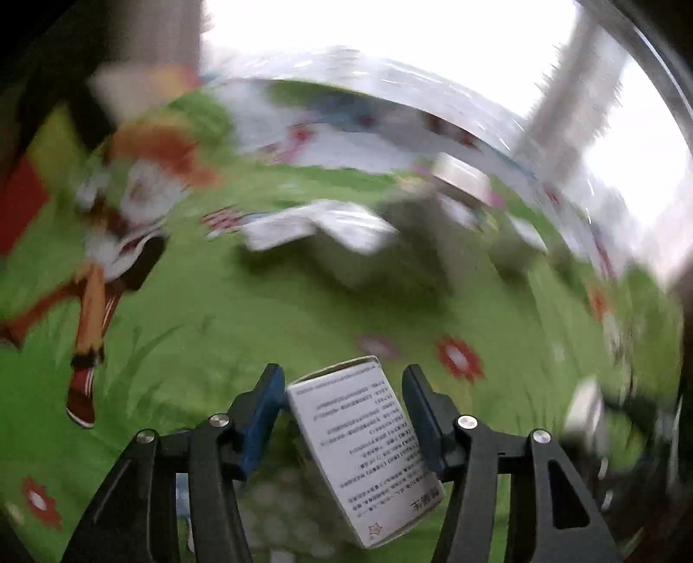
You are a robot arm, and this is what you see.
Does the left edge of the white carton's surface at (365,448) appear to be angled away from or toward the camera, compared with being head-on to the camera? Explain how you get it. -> Normal (right, down, forward): x=0.29, y=-0.68, z=-0.68
Result: toward
